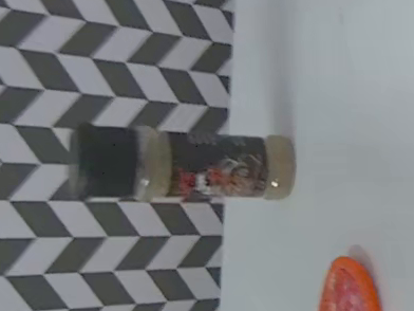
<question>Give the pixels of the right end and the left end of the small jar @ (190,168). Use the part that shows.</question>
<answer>(294,166) and (70,170)</answer>
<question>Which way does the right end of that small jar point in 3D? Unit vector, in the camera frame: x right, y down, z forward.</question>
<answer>[0.96, -0.01, 0.26]</answer>
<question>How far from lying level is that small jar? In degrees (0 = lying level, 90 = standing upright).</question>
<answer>87 deg</answer>
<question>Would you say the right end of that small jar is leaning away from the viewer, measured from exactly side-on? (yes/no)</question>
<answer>yes</answer>
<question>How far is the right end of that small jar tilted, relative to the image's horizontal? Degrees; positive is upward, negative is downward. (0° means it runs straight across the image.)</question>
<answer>1</answer>
